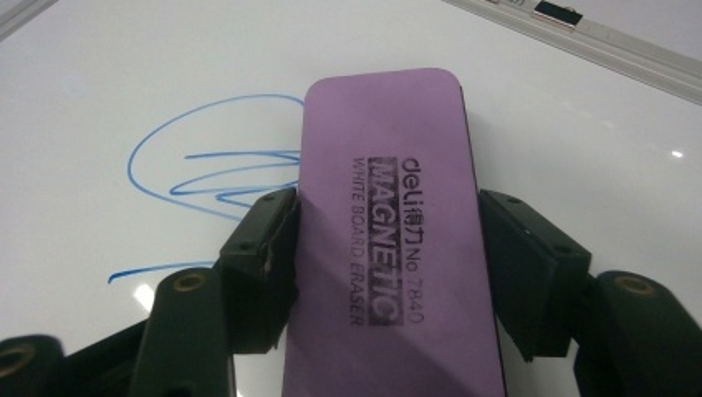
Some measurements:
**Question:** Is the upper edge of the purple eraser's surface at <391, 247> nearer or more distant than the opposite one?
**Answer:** More distant

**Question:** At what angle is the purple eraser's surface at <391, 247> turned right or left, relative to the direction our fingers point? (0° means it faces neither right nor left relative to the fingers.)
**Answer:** 9° left

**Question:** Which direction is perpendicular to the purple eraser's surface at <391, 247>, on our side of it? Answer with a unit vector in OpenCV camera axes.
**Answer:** x=-0.12, y=-0.34, z=-0.93

